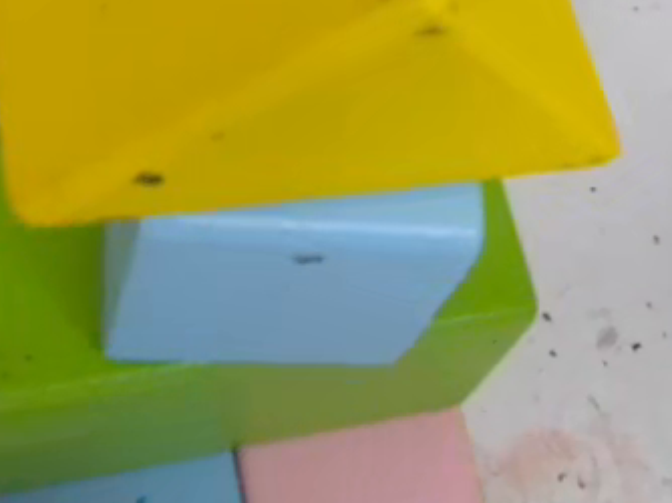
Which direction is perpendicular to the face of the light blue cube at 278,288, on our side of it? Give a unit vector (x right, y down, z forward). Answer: x=0.11, y=0.90, z=-0.42
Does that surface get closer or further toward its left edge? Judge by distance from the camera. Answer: closer
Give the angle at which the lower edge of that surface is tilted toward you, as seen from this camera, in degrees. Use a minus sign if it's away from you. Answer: -66
